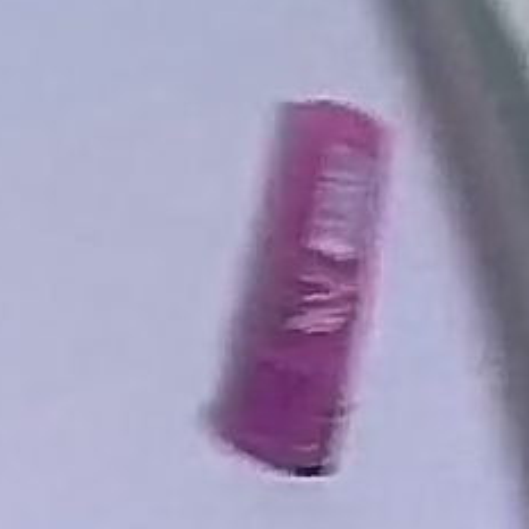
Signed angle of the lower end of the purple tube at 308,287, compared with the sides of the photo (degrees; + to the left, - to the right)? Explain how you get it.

Ends: lower 268,471; upper 337,101
Result: 11

